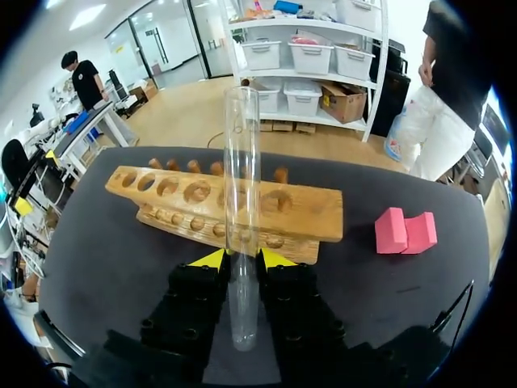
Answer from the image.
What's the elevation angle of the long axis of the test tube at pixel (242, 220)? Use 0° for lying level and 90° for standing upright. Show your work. Ends: lower (245, 351); upper (241, 86)
Axis, upper to lower (right, down, forward): [0.02, 1.00, -0.05]
Up: [-0.09, -0.55, -0.83]
Result: 31°
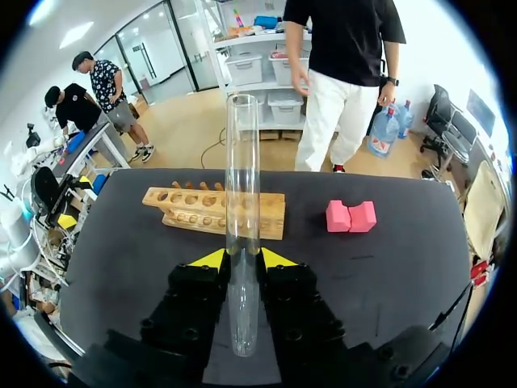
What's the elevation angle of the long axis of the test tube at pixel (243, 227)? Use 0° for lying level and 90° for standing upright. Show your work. Ends: upper (243, 94); lower (244, 356)
Axis, lower to upper (right, down, forward): [-0.02, -0.99, 0.17]
Up: [-0.11, -0.57, -0.81]
Result: 26°
